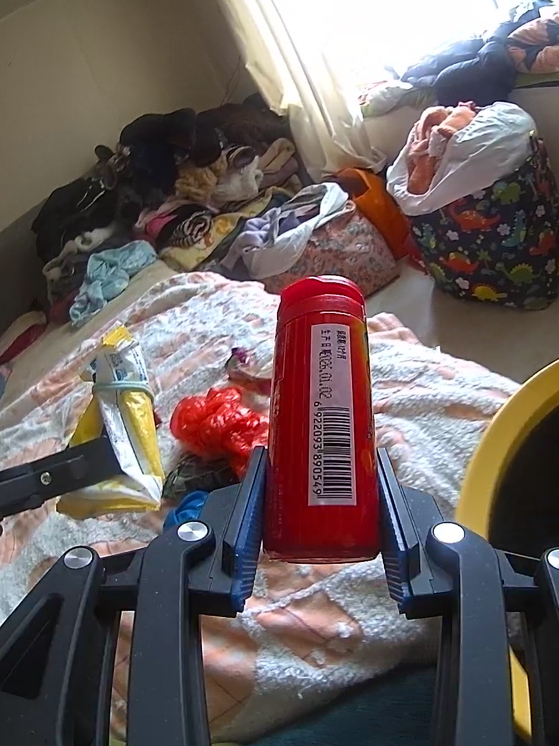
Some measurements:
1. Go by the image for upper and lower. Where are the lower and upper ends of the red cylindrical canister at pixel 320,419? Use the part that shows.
320,562 and 319,276
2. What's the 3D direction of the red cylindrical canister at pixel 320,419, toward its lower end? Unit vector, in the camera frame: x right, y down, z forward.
x=-0.05, y=0.87, z=-0.50
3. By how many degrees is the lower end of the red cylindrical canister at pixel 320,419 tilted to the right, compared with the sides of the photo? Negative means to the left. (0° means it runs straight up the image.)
0
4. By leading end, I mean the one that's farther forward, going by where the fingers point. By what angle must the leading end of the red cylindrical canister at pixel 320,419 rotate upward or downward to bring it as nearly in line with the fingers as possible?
turn it downward by 44°
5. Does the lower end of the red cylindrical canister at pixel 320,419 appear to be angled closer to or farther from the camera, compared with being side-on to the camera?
closer to the camera
